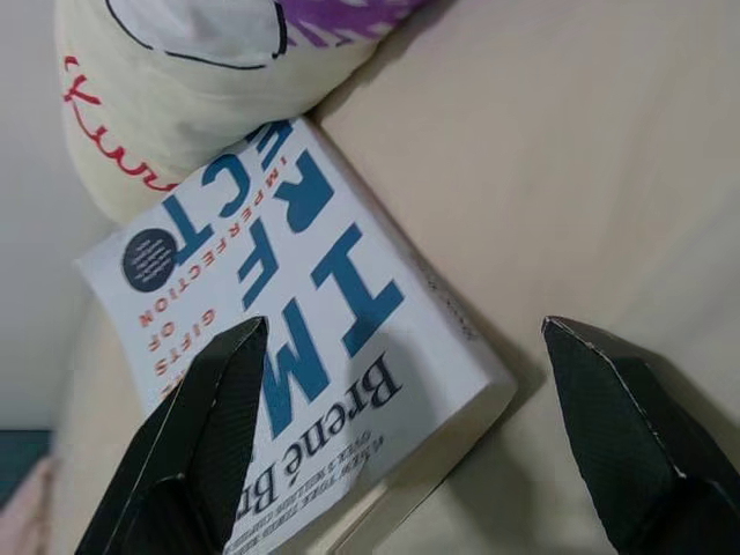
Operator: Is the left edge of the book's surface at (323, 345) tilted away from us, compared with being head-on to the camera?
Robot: Yes.
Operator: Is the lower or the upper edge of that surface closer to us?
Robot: Lower.
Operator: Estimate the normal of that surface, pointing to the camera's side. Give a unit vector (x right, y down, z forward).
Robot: [-0.69, -0.35, -0.63]
